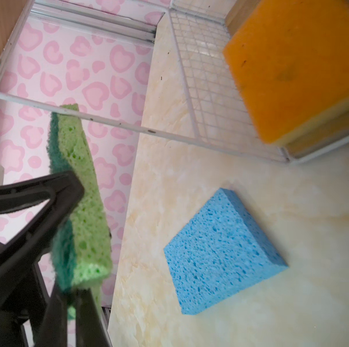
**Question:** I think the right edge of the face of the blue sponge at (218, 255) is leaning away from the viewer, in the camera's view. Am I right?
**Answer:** no

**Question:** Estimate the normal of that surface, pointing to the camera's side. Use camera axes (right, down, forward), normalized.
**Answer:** (-0.83, -0.17, -0.53)

